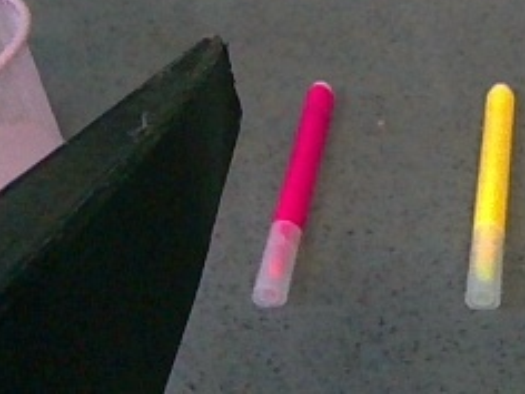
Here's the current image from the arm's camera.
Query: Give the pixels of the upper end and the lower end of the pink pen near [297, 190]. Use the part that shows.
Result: [325, 82] and [266, 307]
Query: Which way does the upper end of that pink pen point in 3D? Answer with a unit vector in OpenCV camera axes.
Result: [0.21, -0.78, 0.59]
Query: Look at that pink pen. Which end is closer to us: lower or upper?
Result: Lower.
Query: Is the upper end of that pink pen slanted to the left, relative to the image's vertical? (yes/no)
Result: No.
